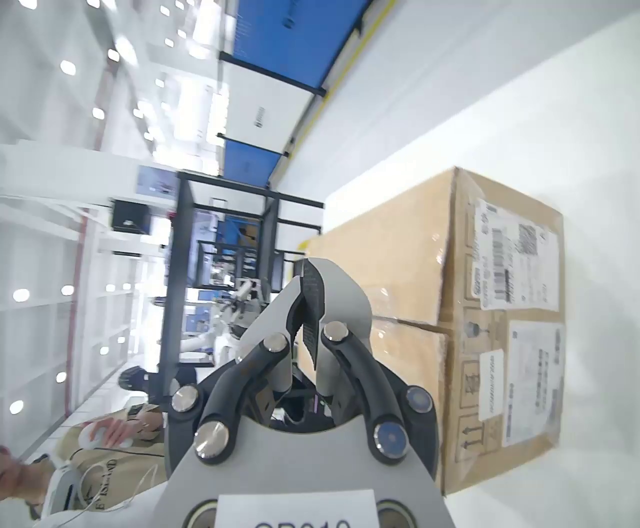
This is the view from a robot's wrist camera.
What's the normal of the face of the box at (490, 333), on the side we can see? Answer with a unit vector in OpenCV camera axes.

x=0.38, y=-0.04, z=-0.92

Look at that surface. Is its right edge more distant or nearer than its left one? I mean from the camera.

more distant

